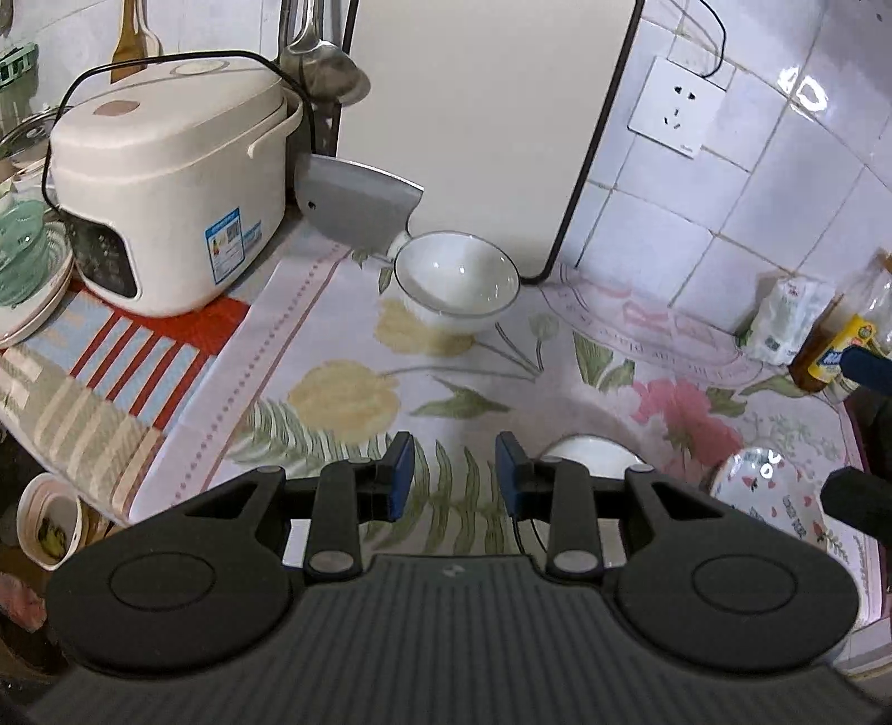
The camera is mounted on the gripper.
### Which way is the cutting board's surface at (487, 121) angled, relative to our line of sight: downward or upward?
downward

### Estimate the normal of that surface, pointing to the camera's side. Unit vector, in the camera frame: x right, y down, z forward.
x=-0.21, y=0.66, z=-0.72

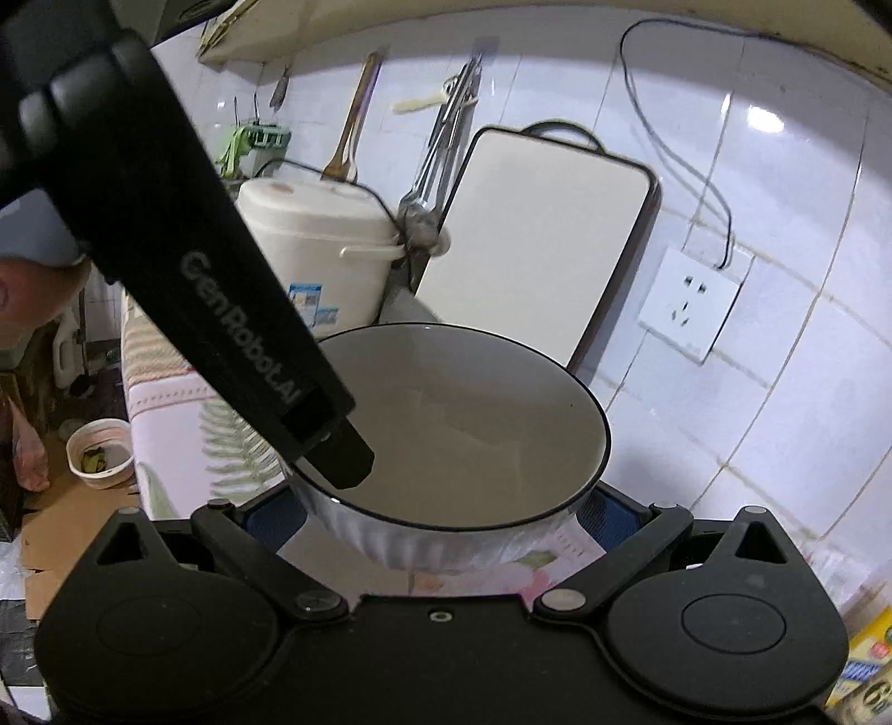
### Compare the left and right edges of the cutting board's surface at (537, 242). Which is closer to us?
the right edge

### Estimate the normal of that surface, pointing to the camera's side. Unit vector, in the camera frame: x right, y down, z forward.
x=-0.69, y=0.01, z=-0.72

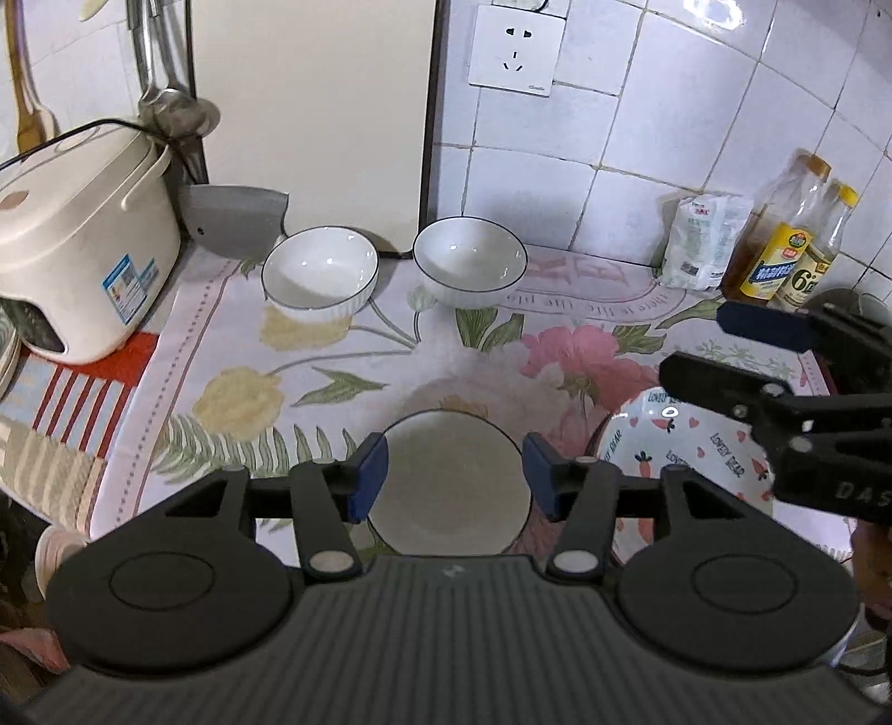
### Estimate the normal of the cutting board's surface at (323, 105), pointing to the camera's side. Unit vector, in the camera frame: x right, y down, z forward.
x=-0.06, y=0.73, z=-0.68

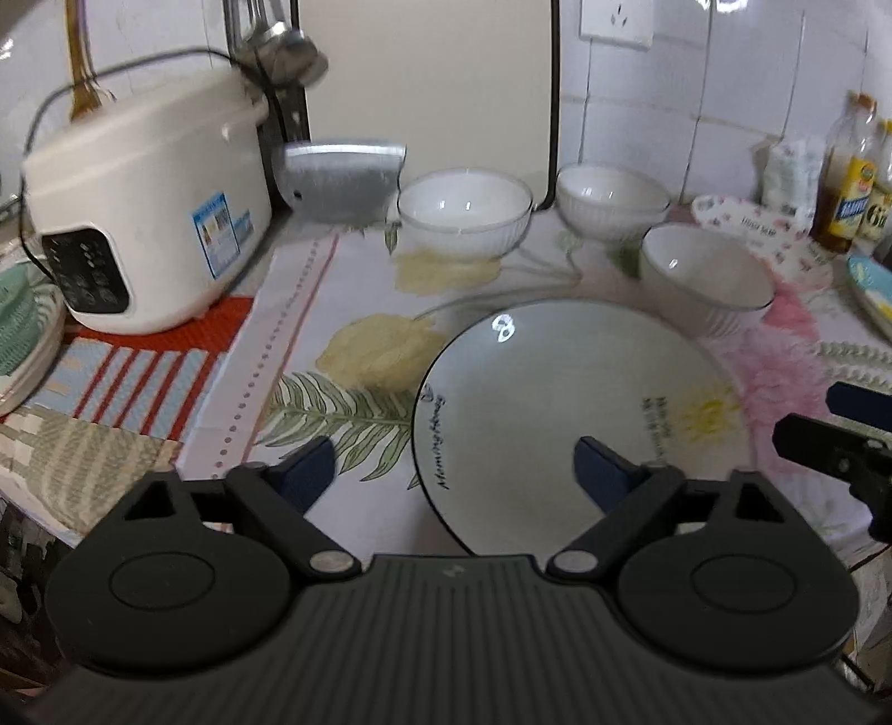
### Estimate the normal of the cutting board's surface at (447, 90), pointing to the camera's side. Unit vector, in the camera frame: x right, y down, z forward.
x=-0.07, y=0.63, z=-0.77

